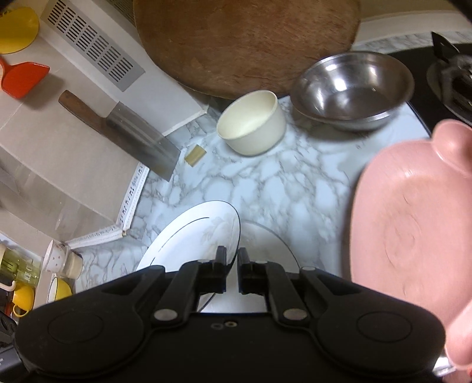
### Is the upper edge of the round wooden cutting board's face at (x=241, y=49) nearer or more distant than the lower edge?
Nearer

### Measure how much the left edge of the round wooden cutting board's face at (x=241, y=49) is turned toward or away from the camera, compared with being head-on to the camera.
Toward the camera by 4°

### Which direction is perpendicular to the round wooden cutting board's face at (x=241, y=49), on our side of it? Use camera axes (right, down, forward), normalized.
[0.04, 0.82, -0.57]

